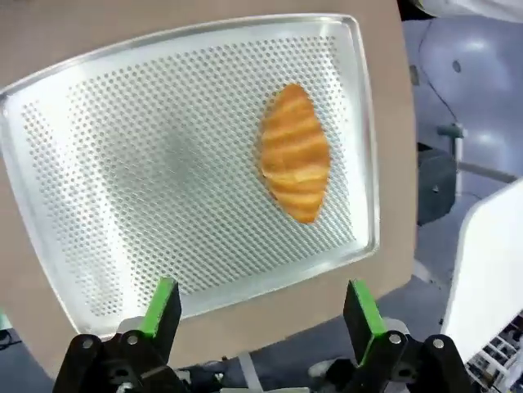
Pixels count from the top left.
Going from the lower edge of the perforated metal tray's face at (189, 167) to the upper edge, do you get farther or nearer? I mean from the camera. nearer
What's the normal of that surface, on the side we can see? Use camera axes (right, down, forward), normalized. [0.28, 0.25, -0.93]
